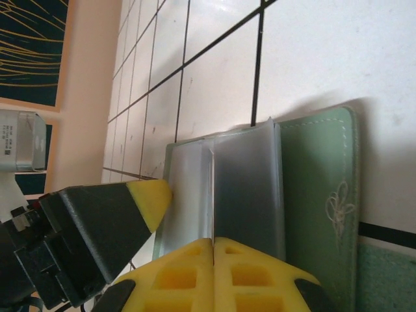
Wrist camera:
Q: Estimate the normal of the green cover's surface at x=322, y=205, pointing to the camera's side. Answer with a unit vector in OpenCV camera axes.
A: [-0.86, -0.10, -0.51]
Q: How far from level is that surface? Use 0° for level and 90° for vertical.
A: 1°
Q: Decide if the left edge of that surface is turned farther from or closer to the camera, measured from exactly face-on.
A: Farther
